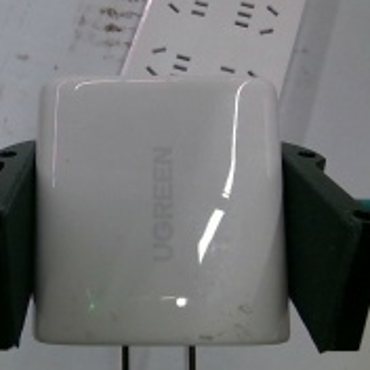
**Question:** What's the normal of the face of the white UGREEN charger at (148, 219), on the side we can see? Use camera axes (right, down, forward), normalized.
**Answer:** x=0.10, y=-0.16, z=-0.98

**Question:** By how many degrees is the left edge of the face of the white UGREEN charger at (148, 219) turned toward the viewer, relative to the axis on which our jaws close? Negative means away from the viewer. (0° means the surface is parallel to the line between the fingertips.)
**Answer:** -3

